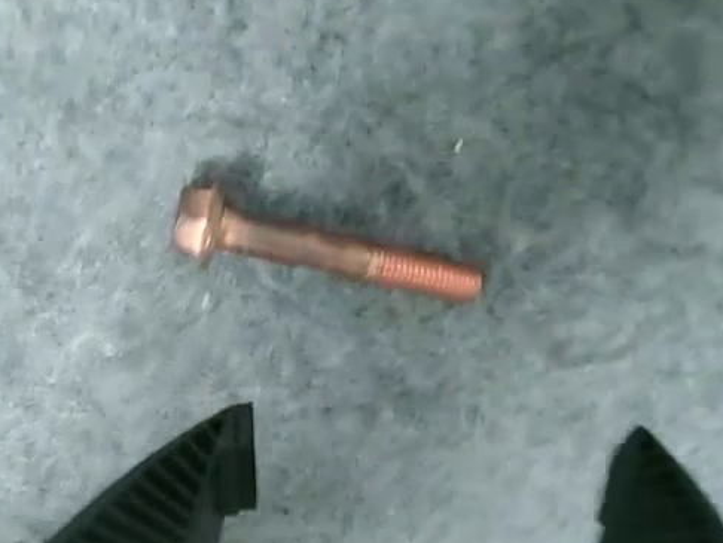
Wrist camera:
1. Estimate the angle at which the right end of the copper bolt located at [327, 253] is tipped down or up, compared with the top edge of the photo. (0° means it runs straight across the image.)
down by 12°
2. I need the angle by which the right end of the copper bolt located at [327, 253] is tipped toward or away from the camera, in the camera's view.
away from the camera by 12°
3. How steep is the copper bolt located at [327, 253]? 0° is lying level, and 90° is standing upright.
1°
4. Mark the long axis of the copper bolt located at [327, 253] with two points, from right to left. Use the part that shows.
[482, 285] and [174, 220]
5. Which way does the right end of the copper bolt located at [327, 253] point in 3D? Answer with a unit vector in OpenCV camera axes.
(0.95, 0.20, 0.24)
